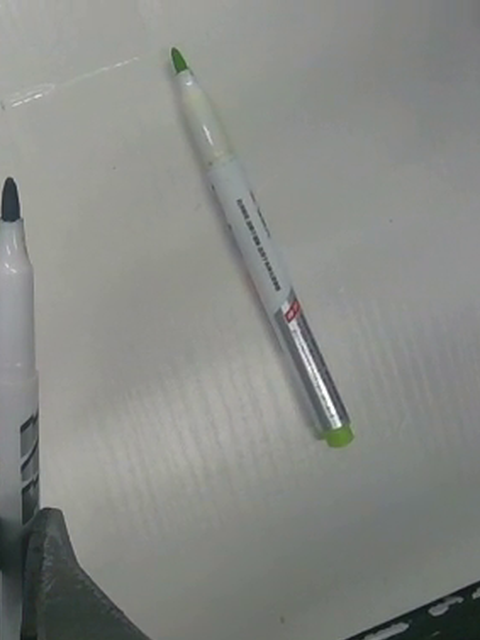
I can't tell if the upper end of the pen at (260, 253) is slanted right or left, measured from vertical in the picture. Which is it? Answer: left
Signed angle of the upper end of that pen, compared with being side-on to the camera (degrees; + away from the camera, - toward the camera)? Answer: -8
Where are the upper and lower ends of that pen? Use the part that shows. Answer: (172, 49) and (341, 447)
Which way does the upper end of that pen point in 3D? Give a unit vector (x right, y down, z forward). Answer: [-0.40, -0.90, -0.20]
